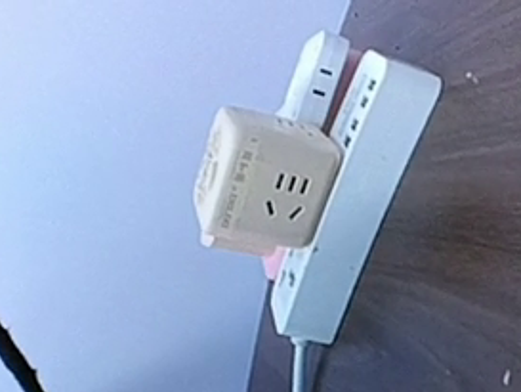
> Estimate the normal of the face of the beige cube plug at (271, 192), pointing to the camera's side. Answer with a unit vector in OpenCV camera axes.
(0.21, 0.32, -0.92)
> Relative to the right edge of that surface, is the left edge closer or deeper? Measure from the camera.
Closer.
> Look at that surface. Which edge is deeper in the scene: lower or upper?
Lower.
